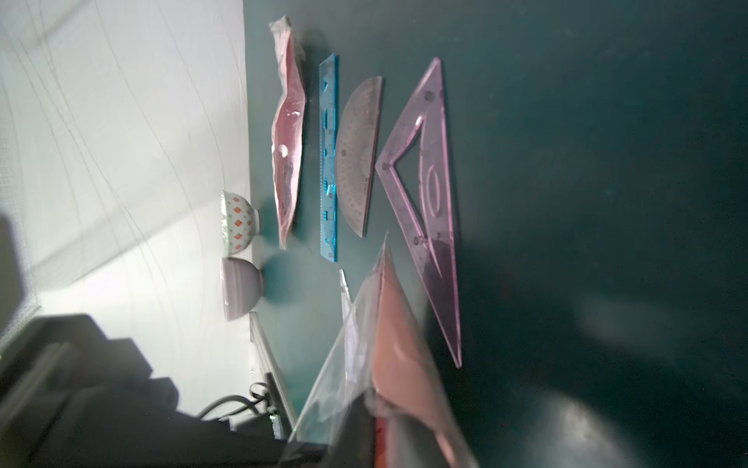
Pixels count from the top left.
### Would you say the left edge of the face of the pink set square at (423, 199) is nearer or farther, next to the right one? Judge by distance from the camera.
farther

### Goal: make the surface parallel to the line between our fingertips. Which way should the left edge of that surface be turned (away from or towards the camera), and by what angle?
turn it 54° towards the camera

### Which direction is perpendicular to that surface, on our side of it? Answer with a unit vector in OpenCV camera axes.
[-0.82, 0.06, -0.57]

